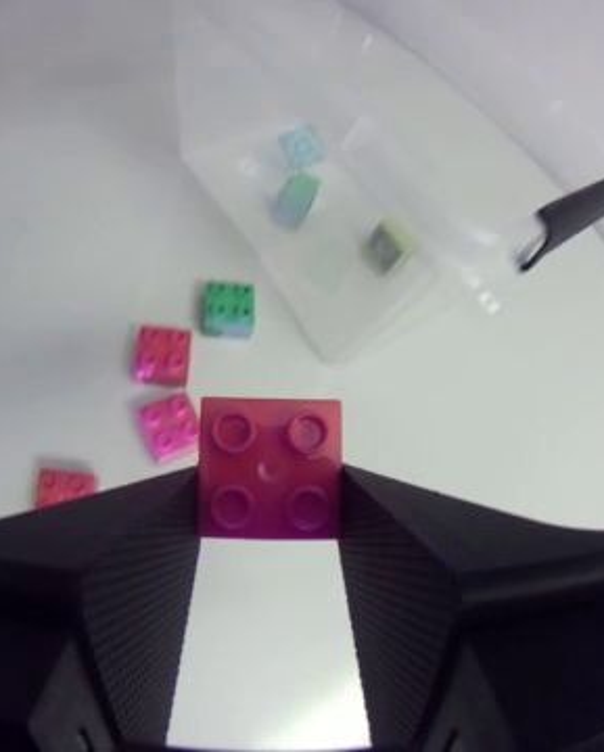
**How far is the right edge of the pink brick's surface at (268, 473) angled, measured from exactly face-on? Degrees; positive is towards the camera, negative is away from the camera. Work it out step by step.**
Normal (right, down, forward): x=0.08, y=-0.10, z=-0.99
Result: -1

